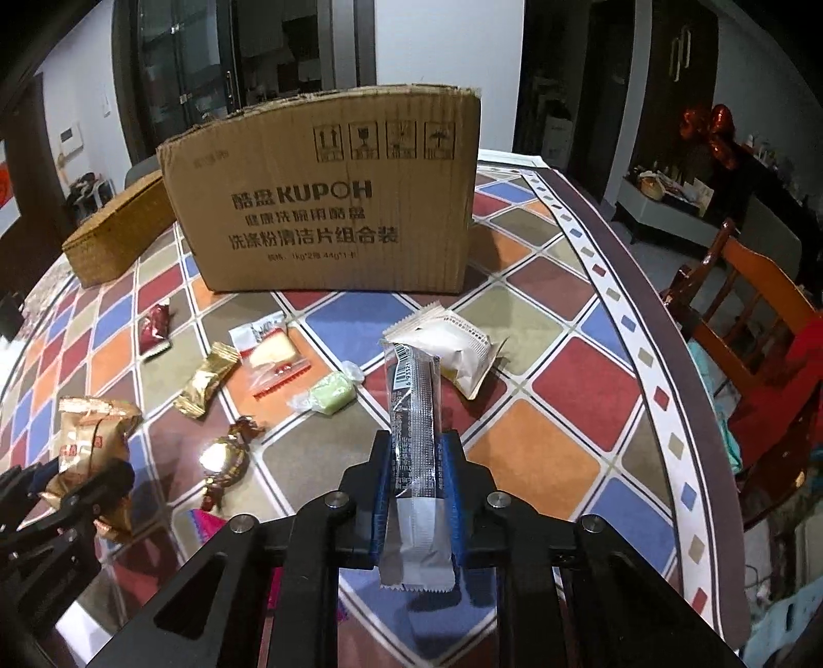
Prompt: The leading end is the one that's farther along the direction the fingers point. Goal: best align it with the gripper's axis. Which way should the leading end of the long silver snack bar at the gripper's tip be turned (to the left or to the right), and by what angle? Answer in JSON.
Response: {"turn": "right", "degrees": 2}

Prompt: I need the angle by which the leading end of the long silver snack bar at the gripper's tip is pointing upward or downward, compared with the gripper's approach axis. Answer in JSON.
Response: {"direction": "up", "degrees": 35}

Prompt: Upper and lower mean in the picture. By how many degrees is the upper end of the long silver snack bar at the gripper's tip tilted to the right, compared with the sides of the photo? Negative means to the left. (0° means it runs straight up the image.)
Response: -2

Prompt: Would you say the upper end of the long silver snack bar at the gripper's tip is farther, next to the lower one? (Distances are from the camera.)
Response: Yes.

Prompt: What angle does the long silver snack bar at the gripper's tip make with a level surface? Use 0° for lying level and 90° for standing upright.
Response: 1°.

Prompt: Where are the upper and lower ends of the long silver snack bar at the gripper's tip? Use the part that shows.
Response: x=411, y=340 and x=419, y=592

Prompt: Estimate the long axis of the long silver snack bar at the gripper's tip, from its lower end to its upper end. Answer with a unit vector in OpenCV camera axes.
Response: x=-0.02, y=-0.72, z=0.69

